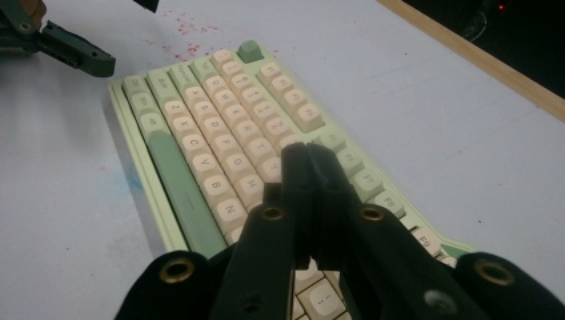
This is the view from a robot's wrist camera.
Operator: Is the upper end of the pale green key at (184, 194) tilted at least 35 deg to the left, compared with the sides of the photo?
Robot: No.
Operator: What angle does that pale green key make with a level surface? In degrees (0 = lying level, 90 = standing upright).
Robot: 1 deg.
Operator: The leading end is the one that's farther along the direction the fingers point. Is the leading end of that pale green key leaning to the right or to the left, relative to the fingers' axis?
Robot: Left.
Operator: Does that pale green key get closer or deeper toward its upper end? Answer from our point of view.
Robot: Deeper.
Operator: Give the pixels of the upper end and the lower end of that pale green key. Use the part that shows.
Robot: (155, 131) and (212, 255)
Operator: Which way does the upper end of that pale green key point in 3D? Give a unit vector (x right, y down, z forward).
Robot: [-0.52, -0.70, 0.49]
